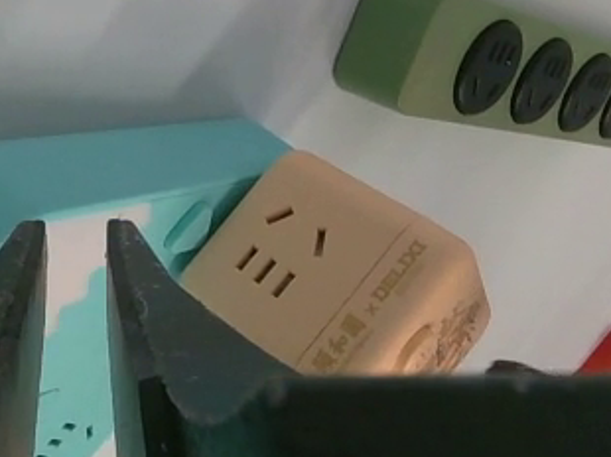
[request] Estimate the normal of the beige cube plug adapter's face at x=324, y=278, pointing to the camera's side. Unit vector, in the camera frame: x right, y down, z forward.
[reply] (-0.31, -0.34, -0.89)
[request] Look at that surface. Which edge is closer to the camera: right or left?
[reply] right
